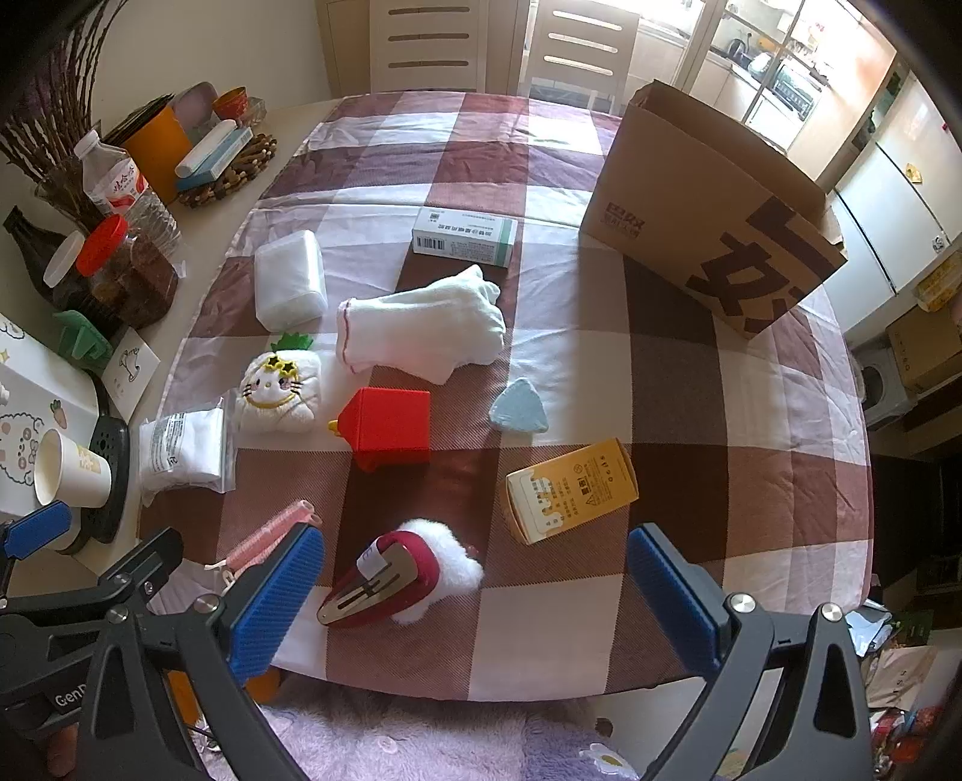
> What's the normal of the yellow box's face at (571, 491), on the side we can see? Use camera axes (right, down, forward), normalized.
[0.07, -0.37, -0.92]
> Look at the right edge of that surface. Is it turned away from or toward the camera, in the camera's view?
away from the camera
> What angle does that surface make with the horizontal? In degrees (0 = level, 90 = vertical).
1 deg
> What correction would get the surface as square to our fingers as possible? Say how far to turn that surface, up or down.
turn it down by 33 deg
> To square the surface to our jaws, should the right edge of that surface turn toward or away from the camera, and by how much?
turn it toward the camera by 3 deg
